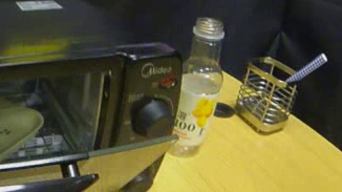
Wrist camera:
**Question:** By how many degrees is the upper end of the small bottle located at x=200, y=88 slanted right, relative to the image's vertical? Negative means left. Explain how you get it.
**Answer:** Ends: upper x=209, y=17; lower x=182, y=157
Result: 11

